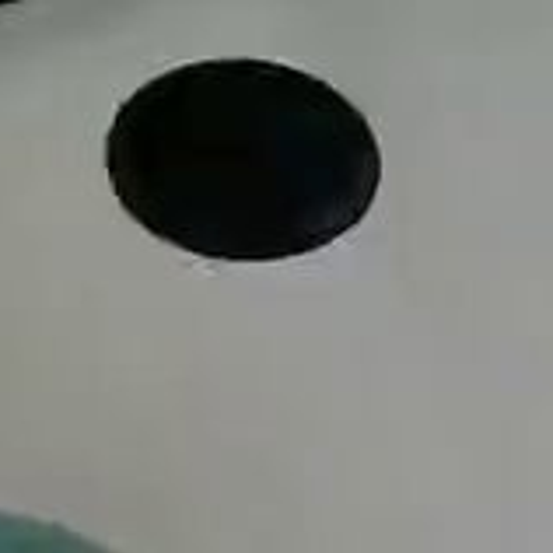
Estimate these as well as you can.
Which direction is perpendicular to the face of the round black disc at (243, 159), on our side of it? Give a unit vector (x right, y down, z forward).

x=0.19, y=-0.74, z=-0.65

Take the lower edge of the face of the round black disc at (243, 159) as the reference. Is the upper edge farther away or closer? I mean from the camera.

farther away

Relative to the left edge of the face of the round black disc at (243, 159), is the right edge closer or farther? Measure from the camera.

farther

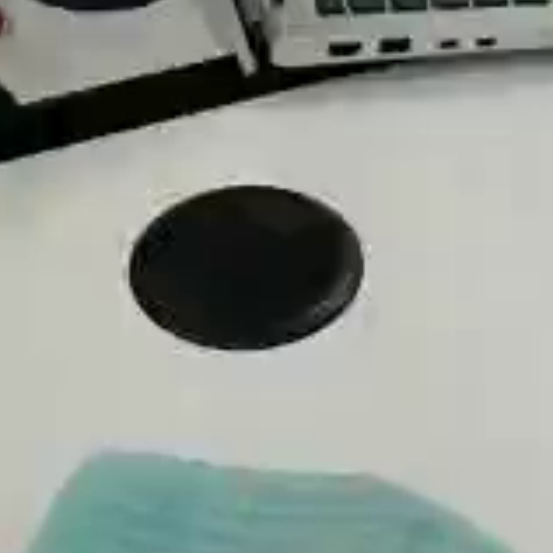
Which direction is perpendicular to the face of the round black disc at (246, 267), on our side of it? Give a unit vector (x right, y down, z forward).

x=-0.03, y=-0.78, z=-0.63

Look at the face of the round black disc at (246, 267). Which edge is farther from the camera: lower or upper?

upper

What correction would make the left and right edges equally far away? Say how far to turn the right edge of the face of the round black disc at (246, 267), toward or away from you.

turn it 6 degrees away from me

